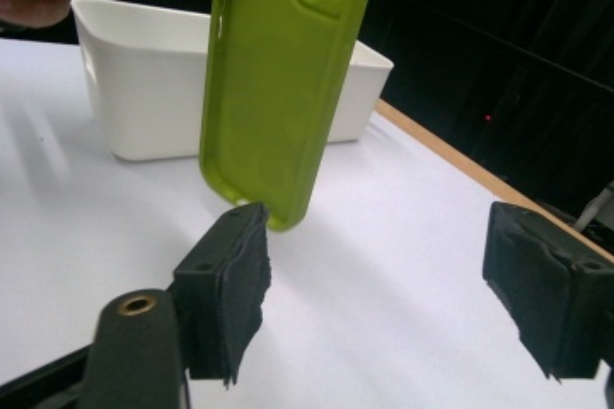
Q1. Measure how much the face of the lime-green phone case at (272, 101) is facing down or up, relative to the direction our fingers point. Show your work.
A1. Normal (right, down, forward): [-0.62, 0.32, -0.72]
Fingers: [0.09, -0.31, 0.95]
Result: 5° down

